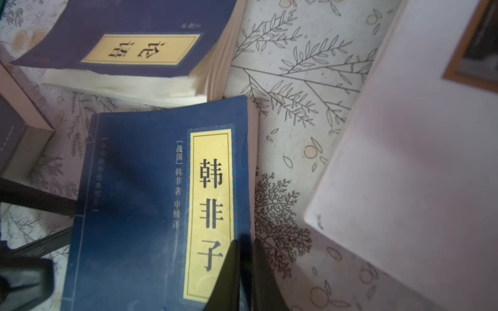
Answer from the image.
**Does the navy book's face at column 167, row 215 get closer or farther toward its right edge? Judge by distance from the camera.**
closer

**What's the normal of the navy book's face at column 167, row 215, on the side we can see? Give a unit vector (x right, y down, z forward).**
(-0.28, -0.13, -0.95)

